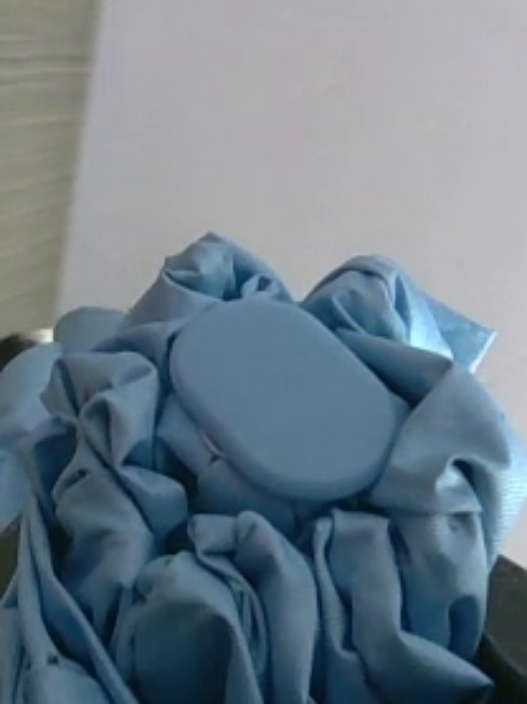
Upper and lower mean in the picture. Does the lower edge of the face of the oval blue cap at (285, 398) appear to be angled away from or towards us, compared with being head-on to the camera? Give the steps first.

Normal (right, down, forward): x=0.10, y=-0.69, z=-0.72
Result: towards us

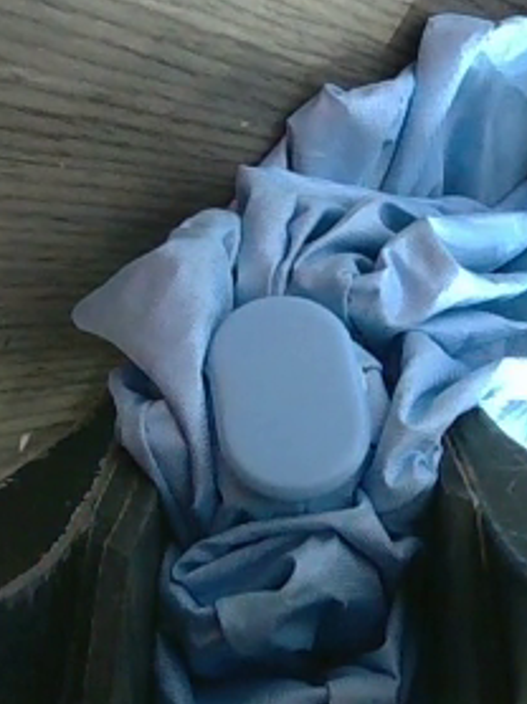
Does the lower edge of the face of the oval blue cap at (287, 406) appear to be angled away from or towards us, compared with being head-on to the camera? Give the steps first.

Normal (right, down, forward): x=-0.03, y=-0.43, z=-0.90
Result: towards us

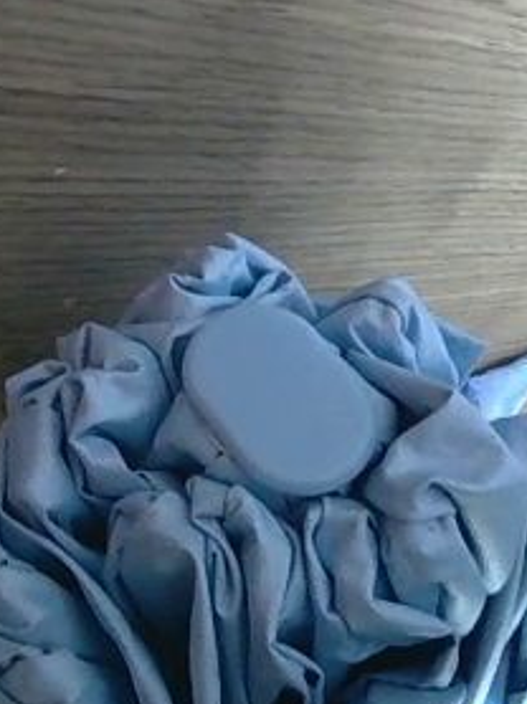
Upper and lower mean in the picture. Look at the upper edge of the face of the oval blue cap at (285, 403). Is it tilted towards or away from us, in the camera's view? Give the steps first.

Normal (right, down, forward): x=0.10, y=-0.48, z=-0.87
Result: away from us

